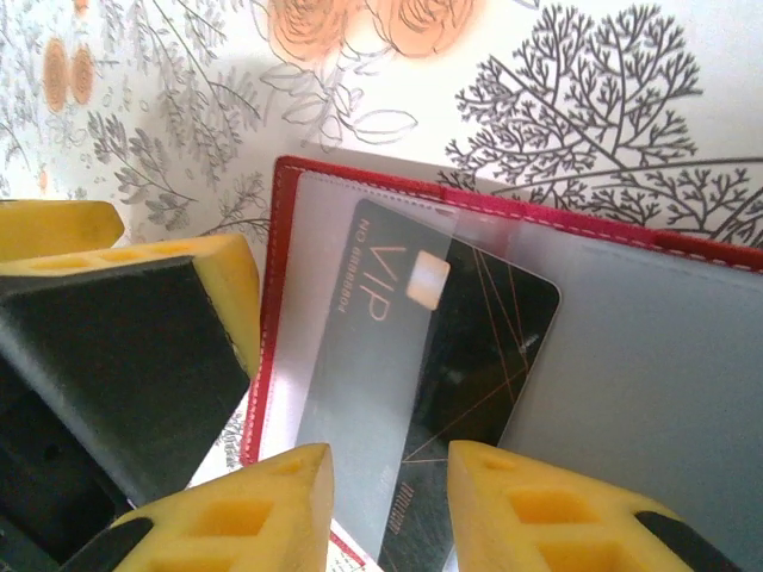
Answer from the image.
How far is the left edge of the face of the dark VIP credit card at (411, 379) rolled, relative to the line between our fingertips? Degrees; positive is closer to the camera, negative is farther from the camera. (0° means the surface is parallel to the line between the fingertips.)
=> -41
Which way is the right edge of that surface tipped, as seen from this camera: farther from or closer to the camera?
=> Closer
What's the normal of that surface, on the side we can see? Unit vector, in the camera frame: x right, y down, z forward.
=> x=-0.65, y=0.06, z=-0.75
